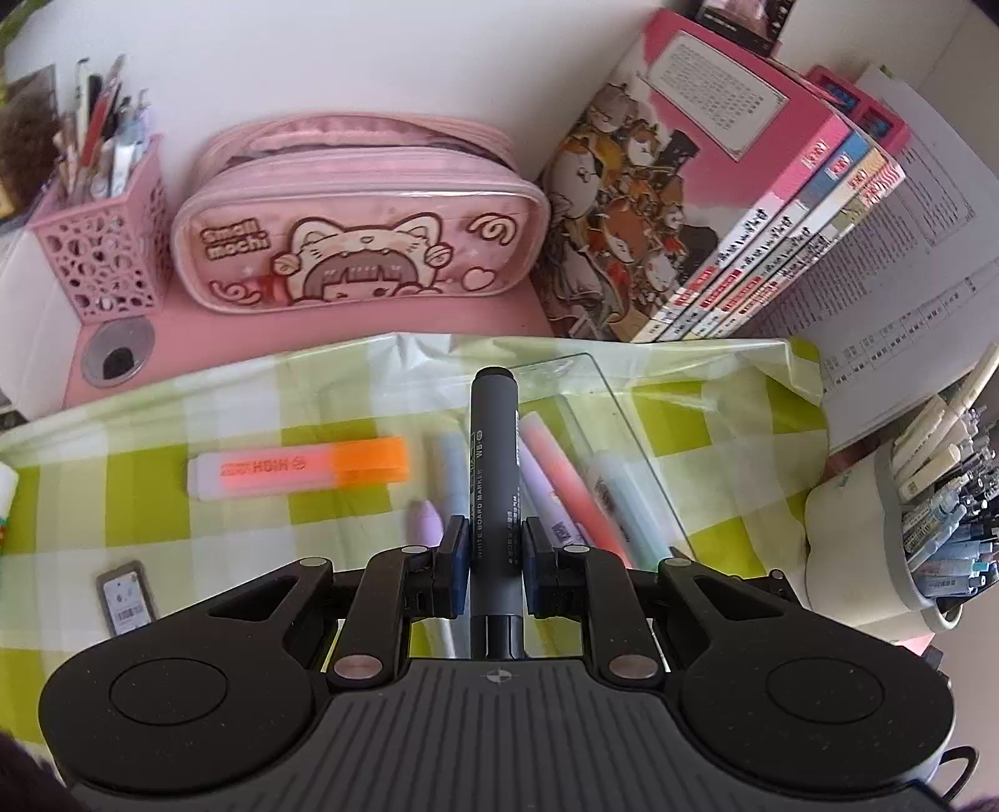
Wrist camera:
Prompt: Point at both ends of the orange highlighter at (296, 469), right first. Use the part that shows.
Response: (407, 455) and (186, 481)

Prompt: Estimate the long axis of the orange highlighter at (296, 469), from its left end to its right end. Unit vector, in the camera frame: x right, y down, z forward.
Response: (0.93, -0.09, 0.36)

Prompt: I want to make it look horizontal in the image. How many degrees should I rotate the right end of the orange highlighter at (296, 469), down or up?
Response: Turn it down by 7°

